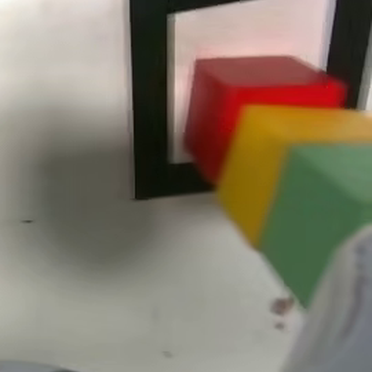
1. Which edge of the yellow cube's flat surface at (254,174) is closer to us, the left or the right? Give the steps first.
Normal (right, down, forward): x=-0.92, y=0.00, z=-0.39
Result: right
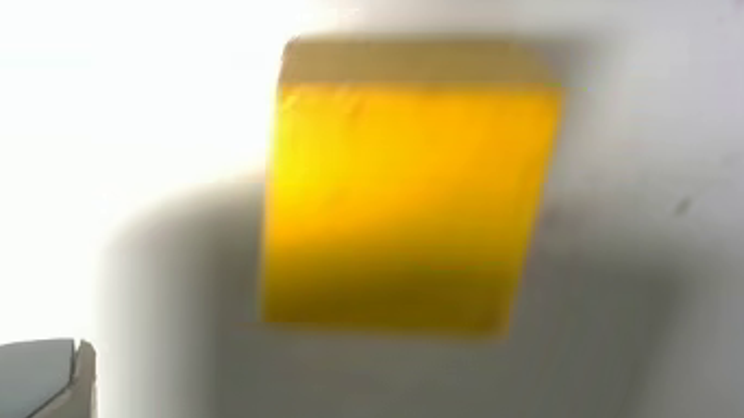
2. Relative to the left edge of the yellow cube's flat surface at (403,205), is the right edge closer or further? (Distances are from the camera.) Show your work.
Normal (right, down, forward): x=0.11, y=0.36, z=-0.93
Result: further
